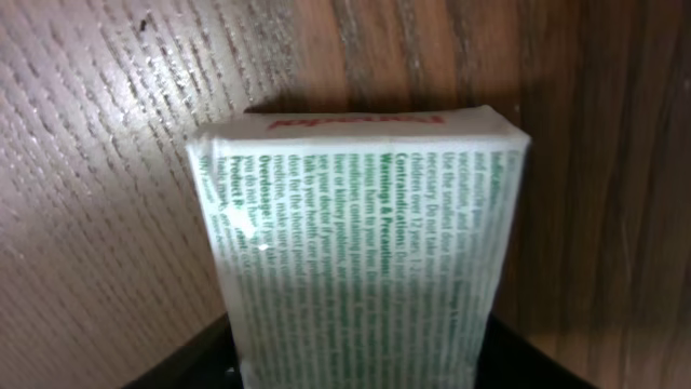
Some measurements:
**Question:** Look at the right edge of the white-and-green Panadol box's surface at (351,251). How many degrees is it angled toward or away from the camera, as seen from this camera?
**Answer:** 1° toward the camera

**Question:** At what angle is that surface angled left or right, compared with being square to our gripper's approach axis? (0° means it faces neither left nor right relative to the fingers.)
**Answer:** 1° left

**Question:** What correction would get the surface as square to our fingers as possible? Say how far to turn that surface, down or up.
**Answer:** turn it 4° down

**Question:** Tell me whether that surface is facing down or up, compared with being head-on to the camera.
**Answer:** down

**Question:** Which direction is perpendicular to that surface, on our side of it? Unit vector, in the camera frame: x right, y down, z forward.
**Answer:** (-0.04, 0.37, -0.93)

